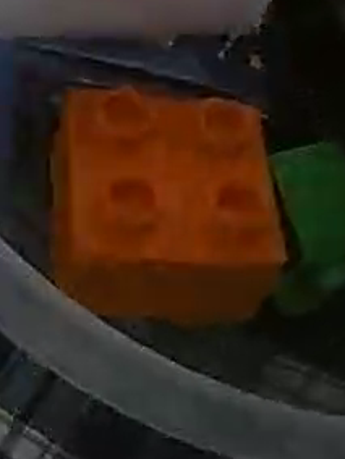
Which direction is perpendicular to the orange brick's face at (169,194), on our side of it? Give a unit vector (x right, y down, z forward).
[0.20, -0.36, -0.91]
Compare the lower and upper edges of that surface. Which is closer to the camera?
The lower edge
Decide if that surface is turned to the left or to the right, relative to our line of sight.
To the right
